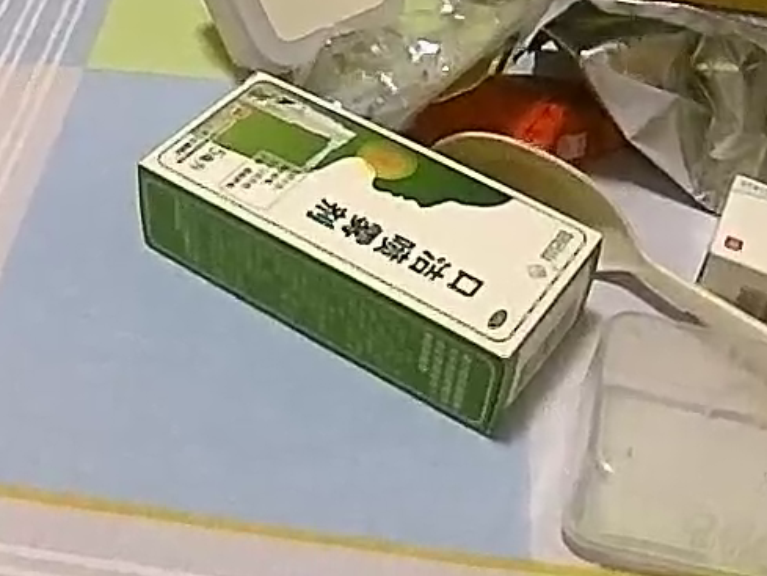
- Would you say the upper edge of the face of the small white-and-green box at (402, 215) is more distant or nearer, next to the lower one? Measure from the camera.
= more distant
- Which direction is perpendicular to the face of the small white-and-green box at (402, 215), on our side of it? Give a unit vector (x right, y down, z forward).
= x=0.10, y=-0.69, z=-0.72
